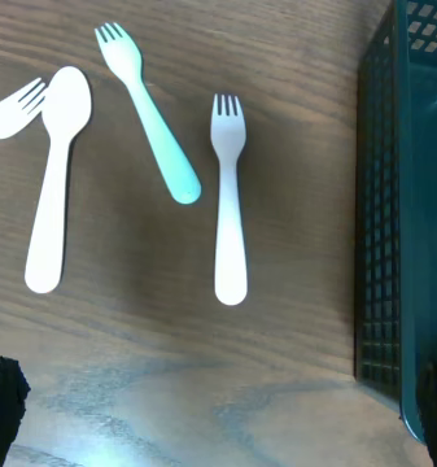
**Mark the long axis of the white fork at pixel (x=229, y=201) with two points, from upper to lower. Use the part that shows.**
(x=227, y=94) and (x=230, y=305)

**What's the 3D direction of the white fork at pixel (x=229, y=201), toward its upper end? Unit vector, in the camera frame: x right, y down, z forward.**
[-0.01, -0.98, 0.21]

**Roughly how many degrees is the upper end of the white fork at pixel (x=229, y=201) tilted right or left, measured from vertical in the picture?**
Left by 1 deg.

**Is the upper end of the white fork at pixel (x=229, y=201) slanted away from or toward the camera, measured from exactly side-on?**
Away.

